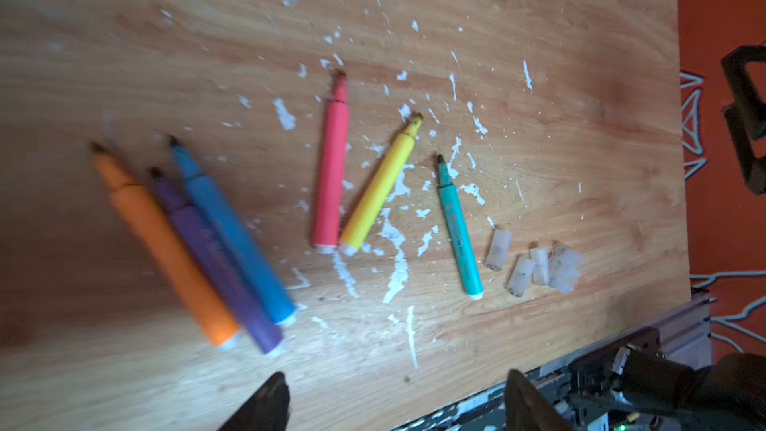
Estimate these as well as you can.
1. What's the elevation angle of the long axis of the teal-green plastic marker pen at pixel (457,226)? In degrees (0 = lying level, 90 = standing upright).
1 deg
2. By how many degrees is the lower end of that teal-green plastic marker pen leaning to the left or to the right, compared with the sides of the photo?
15 deg to the right
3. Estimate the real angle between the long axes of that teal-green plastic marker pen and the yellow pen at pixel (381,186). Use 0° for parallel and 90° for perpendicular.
50 deg
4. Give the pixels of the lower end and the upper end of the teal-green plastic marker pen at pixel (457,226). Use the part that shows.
(476,299) and (438,155)
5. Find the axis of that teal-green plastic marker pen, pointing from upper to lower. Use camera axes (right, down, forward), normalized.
(0.30, 0.95, 0.06)
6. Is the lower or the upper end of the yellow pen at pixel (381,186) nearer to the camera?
the lower end
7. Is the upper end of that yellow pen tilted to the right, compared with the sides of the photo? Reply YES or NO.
YES
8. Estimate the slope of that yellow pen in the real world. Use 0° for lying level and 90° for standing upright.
1 deg
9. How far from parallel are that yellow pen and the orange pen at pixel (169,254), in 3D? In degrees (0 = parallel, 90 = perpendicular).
62 deg
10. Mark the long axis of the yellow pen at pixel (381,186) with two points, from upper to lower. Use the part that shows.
(420,114) and (343,253)
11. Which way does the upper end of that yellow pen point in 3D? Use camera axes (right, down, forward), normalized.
(0.49, -0.84, 0.24)
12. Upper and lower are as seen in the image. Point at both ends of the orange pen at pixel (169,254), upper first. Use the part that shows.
(92,142) and (231,344)
